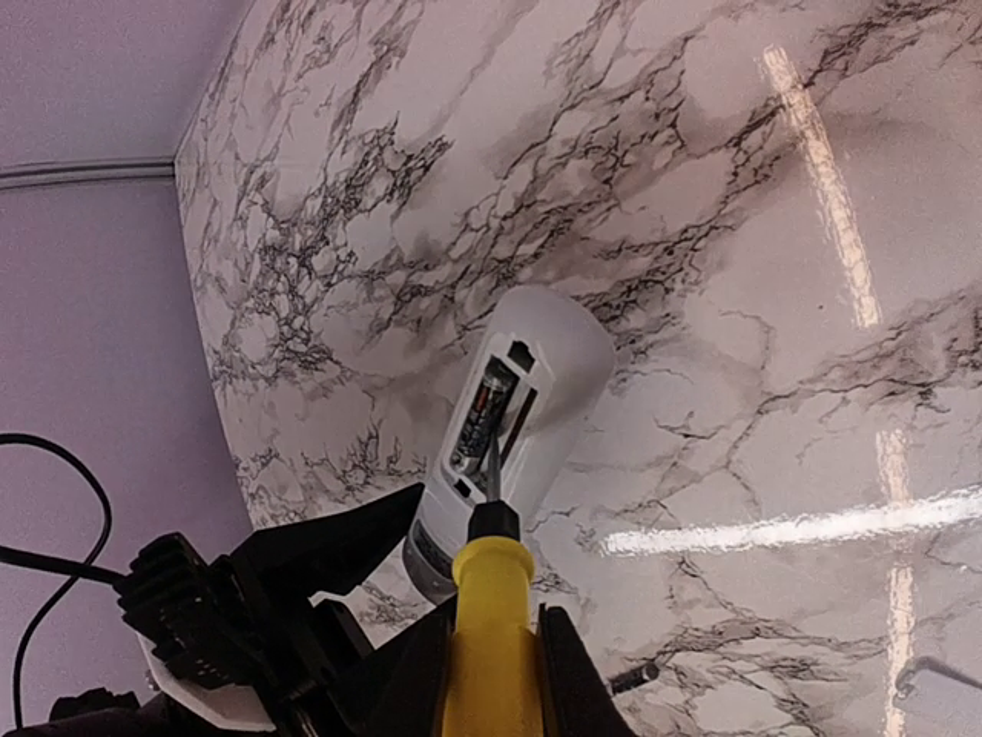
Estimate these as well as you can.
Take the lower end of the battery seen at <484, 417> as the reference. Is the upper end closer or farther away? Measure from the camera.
Closer.
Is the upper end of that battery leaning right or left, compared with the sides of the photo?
Right.
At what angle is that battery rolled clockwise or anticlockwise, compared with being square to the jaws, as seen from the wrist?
Clockwise by 19 deg.
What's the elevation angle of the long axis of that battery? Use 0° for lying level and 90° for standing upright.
3 deg.
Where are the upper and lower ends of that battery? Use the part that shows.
<507, 362> and <460, 472>
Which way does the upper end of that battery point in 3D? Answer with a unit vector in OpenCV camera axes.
x=0.33, y=-0.83, z=-0.46
